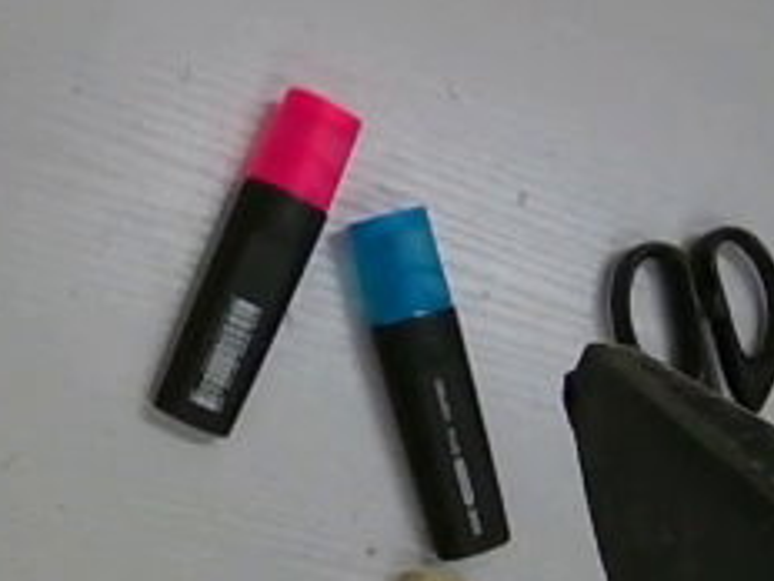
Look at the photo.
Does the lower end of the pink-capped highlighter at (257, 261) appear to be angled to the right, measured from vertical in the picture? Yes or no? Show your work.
Ends: lower (184, 423); upper (329, 100)
Result: no
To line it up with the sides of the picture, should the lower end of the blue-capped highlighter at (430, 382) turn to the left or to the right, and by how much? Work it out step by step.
Ends: lower (476, 555); upper (385, 214)
Result: turn it to the left by 15°
